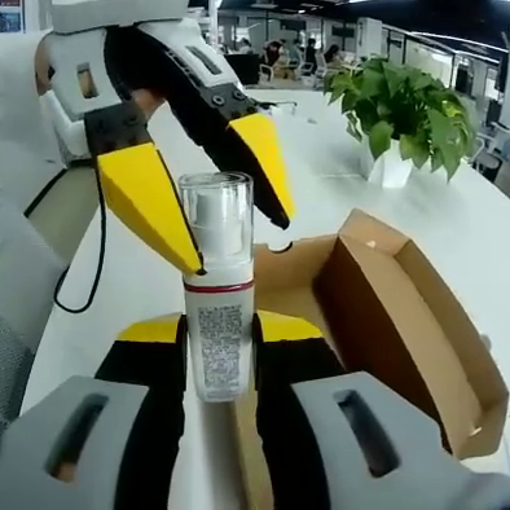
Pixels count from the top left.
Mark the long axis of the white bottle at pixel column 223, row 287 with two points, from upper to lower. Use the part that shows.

column 225, row 172 and column 221, row 400

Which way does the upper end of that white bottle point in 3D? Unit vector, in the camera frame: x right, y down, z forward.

x=0.04, y=-0.95, z=-0.30

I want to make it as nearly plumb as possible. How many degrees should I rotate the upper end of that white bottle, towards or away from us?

turn it towards us by 27 degrees

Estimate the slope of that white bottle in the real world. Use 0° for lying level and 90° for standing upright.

63 degrees

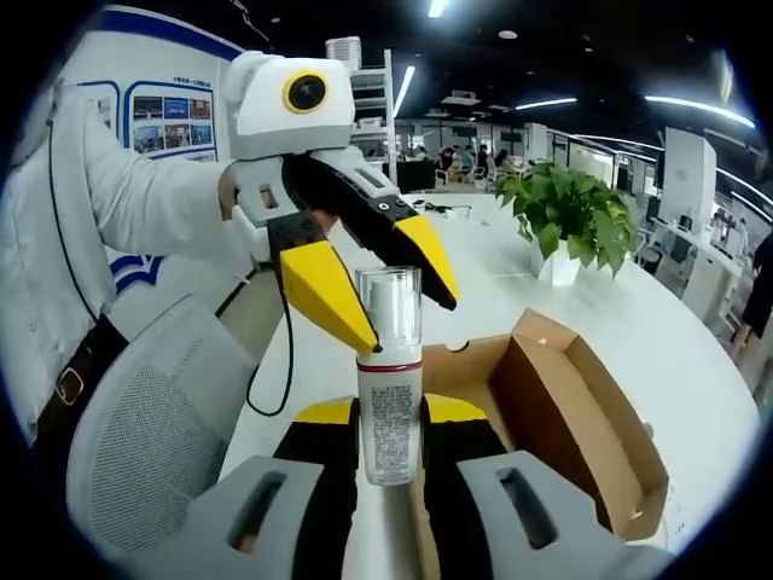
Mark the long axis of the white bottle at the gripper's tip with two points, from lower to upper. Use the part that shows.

column 386, row 485 and column 399, row 267

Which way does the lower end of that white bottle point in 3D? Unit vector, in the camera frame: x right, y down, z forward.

x=-0.06, y=0.99, z=-0.13

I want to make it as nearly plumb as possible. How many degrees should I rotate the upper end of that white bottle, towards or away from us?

turn it towards us by 39 degrees

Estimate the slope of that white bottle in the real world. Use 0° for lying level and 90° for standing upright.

51 degrees

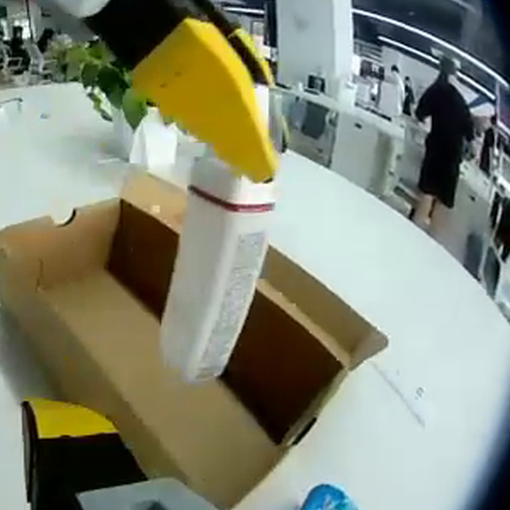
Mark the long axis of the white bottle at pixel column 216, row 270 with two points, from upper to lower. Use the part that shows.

column 236, row 157 and column 180, row 379

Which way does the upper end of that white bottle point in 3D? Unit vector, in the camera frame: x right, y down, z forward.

x=0.26, y=-0.89, z=-0.37

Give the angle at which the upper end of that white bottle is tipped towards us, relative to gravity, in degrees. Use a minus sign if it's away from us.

-8

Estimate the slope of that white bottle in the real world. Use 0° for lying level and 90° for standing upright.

82 degrees

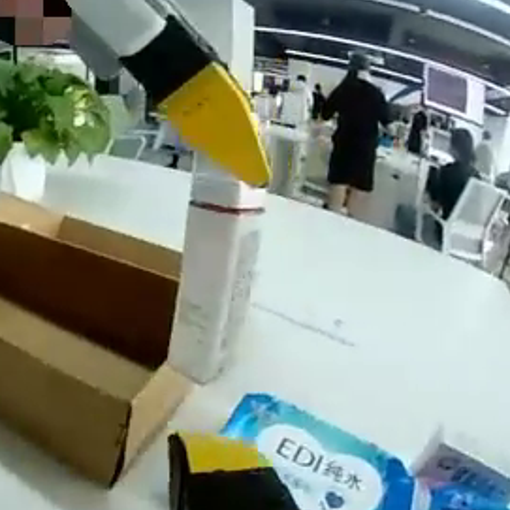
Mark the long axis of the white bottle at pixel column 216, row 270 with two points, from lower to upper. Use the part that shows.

column 195, row 382 and column 227, row 158

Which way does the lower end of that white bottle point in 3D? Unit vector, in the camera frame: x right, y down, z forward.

x=-0.15, y=0.96, z=0.24

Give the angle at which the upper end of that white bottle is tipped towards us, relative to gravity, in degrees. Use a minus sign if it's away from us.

-8

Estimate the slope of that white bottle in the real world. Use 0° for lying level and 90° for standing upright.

82 degrees

